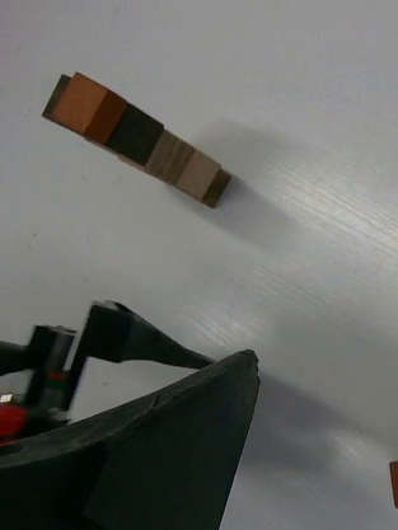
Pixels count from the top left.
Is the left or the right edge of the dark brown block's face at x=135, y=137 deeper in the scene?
right
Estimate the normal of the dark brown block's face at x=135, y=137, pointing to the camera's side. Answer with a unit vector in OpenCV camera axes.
[0.67, 0.41, -0.61]
